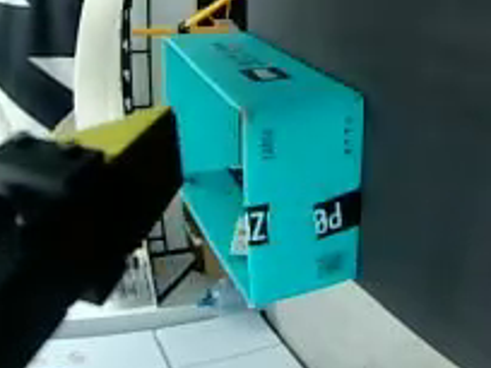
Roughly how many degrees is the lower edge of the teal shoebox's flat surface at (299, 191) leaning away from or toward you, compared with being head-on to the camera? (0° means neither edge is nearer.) 29° away from me.
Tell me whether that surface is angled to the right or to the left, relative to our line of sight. To the right.
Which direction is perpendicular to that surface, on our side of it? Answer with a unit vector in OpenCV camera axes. [0.38, 0.43, -0.82]
